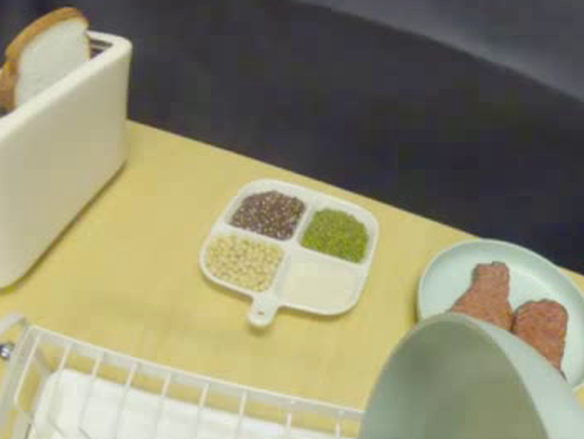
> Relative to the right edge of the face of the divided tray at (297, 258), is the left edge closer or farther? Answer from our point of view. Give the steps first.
Normal (right, down, forward): (0.12, -0.74, -0.66)
Result: Closer.
